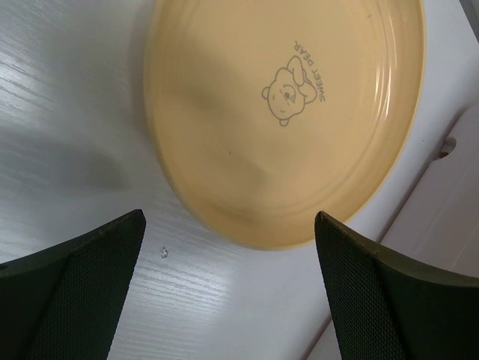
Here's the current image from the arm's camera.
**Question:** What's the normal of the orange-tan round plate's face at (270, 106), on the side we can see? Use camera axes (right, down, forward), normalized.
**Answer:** (0.47, 0.29, -0.83)

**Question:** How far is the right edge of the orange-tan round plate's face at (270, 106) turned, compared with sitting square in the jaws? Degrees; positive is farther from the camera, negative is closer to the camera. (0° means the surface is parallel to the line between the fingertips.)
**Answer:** 28

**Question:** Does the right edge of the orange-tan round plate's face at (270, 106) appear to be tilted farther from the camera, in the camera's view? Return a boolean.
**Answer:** True

